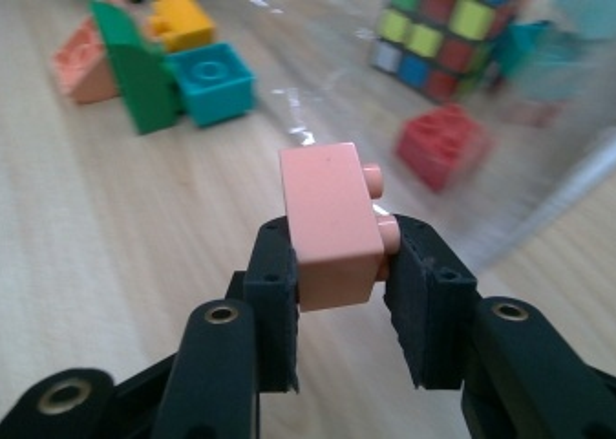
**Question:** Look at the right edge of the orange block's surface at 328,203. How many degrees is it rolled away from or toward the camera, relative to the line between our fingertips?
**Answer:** Toward the camera by 1°

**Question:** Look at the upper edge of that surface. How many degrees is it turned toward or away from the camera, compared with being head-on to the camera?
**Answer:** Away from the camera by 28°

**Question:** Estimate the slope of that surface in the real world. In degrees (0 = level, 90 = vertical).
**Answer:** 10°

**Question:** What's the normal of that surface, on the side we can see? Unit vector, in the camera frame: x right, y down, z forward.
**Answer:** x=-0.01, y=-0.43, z=-0.90

